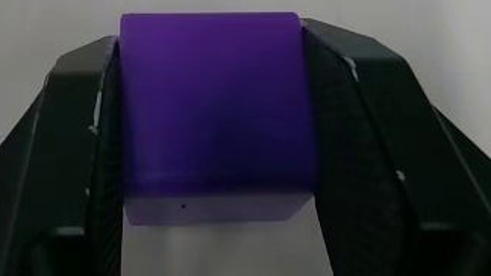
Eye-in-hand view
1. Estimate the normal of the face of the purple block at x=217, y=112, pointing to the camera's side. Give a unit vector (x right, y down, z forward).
[0.13, -0.24, -0.96]
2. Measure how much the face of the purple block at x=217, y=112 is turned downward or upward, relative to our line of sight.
Upward by 16 degrees.
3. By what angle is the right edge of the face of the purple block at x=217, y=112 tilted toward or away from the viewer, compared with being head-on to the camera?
Away from the viewer by 5 degrees.
